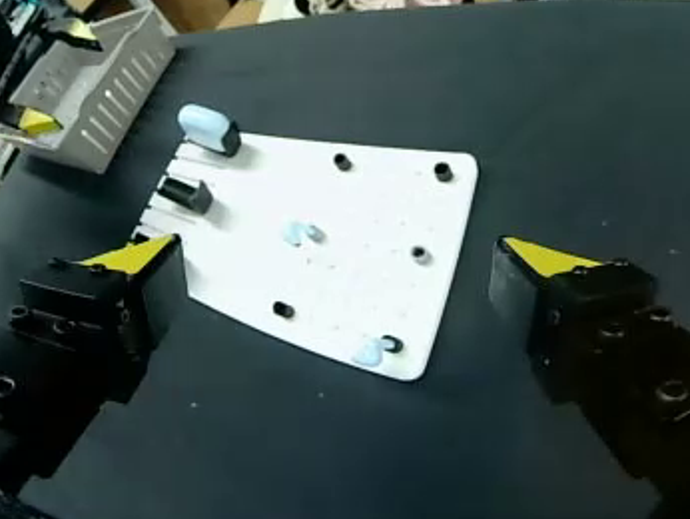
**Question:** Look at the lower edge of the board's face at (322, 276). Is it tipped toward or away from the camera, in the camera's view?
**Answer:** toward

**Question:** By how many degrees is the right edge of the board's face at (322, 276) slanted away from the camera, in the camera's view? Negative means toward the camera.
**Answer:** -26

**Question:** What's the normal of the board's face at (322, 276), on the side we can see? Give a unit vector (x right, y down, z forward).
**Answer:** [-0.38, -0.31, -0.87]

